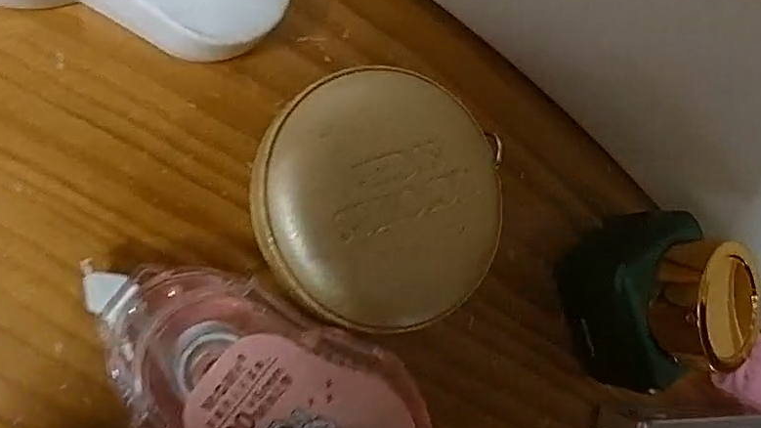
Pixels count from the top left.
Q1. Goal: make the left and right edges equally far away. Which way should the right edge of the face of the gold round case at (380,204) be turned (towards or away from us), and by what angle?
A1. turn it towards us by 25 degrees

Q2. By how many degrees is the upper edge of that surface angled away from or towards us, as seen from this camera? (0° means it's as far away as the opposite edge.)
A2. away from us by 6 degrees

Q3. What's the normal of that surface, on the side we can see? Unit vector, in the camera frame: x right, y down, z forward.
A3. [0.42, -0.08, -0.91]

